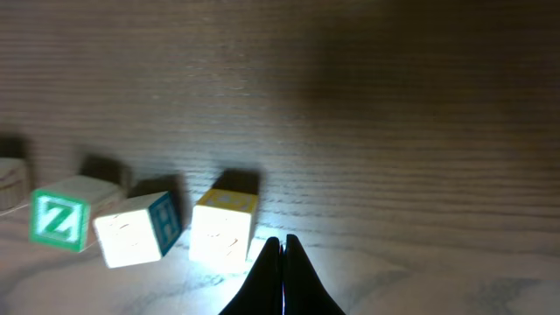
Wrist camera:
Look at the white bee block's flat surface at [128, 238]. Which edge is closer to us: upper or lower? upper
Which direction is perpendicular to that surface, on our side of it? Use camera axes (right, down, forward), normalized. (-0.02, 0.18, -0.98)
